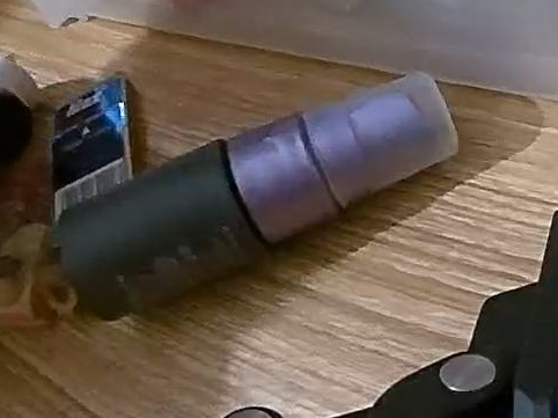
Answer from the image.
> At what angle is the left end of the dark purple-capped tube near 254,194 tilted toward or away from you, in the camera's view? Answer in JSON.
{"direction": "away", "degrees": 8}
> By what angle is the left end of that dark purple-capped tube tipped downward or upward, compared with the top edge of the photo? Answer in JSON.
{"direction": "down", "degrees": 25}
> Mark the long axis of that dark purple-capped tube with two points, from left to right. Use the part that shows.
68,282 and 446,106
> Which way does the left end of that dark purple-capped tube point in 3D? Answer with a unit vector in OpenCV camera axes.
(-0.90, 0.42, 0.10)
